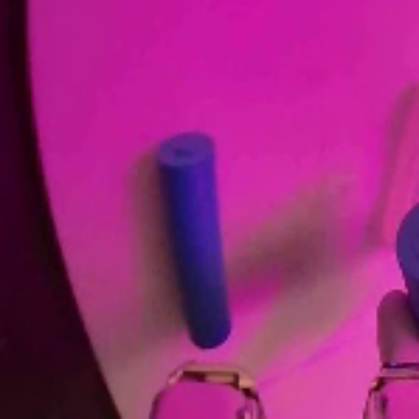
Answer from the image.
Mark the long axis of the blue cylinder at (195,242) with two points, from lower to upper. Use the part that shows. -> (214,347) and (183,133)
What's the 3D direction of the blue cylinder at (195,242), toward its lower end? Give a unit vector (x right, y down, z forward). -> x=0.13, y=0.85, z=0.51
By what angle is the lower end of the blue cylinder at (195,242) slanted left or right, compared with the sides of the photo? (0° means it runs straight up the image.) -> Right by 8 degrees
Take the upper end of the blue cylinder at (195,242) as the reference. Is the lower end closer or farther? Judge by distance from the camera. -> Farther
